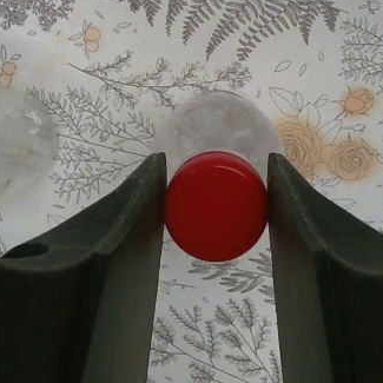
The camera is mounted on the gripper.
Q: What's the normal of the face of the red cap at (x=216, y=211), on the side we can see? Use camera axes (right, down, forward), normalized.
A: (-0.06, 0.23, -0.97)
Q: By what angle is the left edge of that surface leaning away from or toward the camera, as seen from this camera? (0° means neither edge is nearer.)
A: 0 degrees
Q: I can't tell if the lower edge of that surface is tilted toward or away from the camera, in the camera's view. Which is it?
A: away from the camera
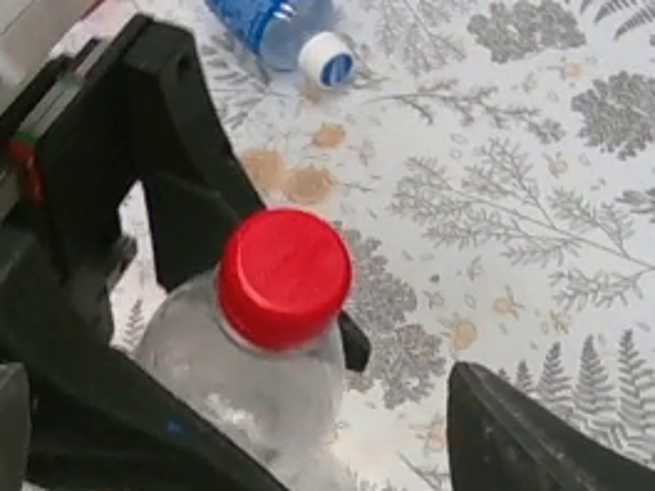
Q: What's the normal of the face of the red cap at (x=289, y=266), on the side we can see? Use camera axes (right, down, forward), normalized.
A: (0.16, -0.51, -0.84)
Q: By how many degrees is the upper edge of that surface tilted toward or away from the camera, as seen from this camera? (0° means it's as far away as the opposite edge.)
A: away from the camera by 30 degrees
